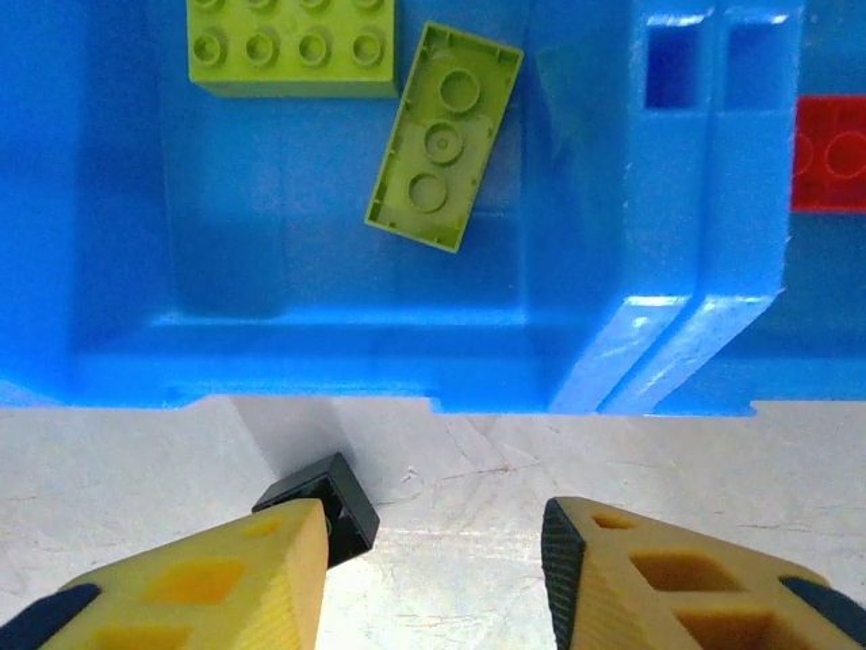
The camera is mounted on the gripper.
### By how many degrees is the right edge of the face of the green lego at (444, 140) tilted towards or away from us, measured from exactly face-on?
3 deg towards

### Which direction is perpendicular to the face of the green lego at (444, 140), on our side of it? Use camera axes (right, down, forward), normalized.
[-0.07, 0.19, -0.98]

